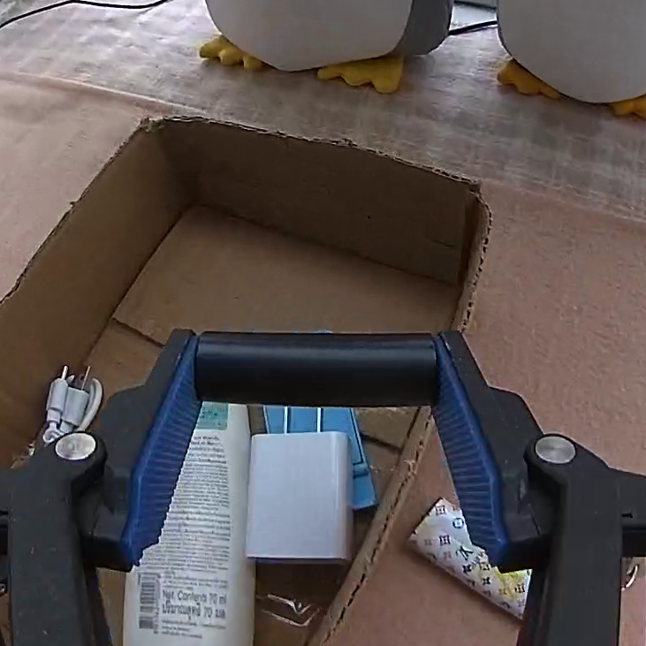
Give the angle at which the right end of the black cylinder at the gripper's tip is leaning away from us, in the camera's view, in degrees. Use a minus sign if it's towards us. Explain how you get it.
Ends: right (438, 371); left (194, 365)
Axis, left to right (right, down, forward): [1.00, 0.02, -0.01]
Result: -1
